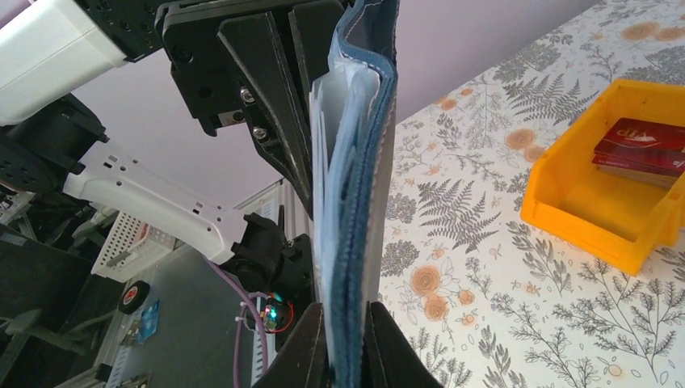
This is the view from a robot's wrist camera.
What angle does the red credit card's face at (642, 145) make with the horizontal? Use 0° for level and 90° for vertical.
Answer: 4 deg.
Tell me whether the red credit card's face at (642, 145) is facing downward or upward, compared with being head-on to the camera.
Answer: Upward.
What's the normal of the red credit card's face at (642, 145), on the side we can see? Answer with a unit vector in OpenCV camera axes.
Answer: [-0.57, -0.56, -0.60]
